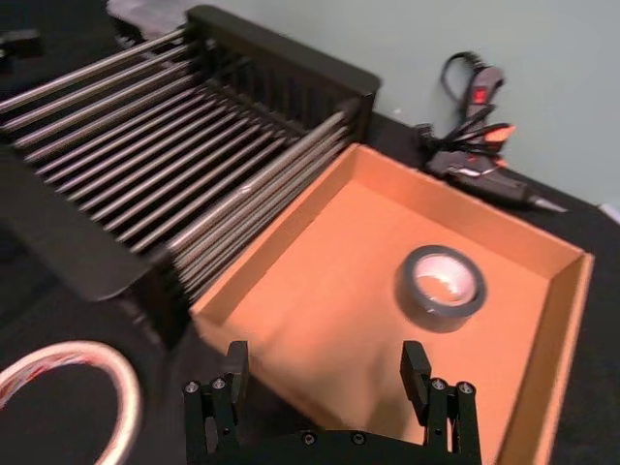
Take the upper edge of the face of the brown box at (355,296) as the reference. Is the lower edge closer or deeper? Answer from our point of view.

Closer.

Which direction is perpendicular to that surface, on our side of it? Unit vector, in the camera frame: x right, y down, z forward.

(0.06, -0.63, -0.78)

